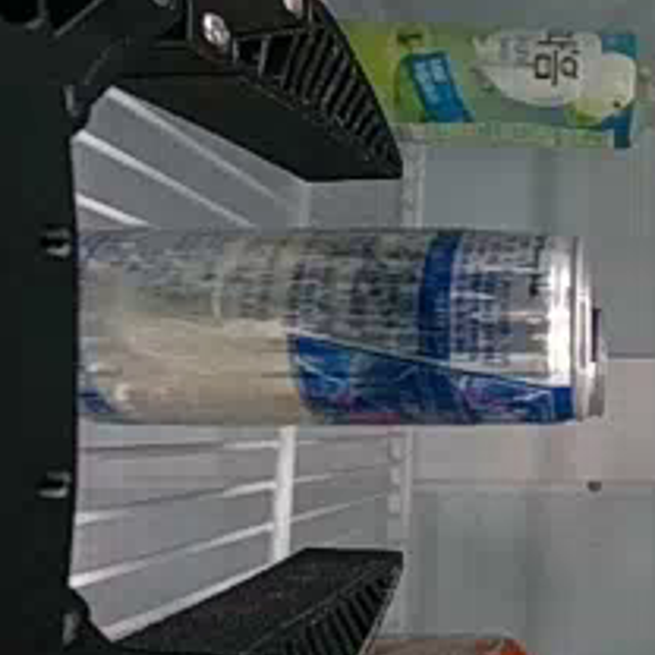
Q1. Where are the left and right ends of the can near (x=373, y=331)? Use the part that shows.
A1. (x=77, y=338) and (x=602, y=326)

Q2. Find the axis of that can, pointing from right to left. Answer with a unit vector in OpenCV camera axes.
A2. [-0.91, 0.03, 0.41]

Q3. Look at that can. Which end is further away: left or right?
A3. left

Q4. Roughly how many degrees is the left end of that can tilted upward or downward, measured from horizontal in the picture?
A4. 1° down

